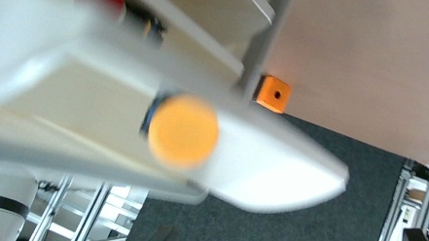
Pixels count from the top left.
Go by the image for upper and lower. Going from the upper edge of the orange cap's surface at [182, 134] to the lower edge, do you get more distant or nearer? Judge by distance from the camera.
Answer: More distant
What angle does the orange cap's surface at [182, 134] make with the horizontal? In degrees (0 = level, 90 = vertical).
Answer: 82°
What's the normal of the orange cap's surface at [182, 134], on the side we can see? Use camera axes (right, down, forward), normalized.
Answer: [0.19, 0.15, -0.97]
